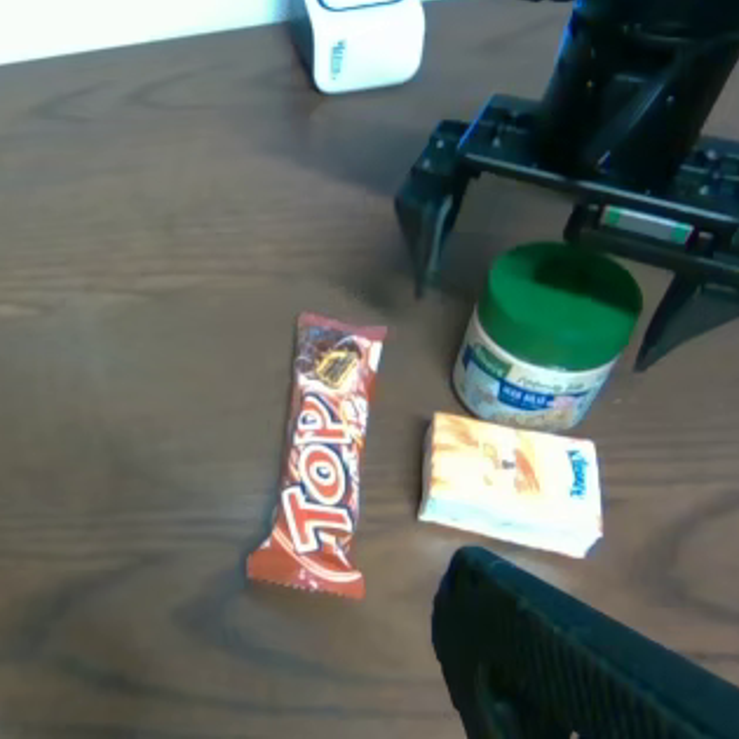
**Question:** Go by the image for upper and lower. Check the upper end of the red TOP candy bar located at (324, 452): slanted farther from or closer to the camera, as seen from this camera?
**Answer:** farther from the camera

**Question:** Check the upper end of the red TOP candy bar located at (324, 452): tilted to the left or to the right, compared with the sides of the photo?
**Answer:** to the right

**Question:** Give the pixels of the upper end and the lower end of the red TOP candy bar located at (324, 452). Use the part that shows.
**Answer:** (344, 318) and (303, 590)

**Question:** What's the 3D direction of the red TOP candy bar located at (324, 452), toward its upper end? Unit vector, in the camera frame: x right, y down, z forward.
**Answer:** (0.10, -0.79, 0.60)

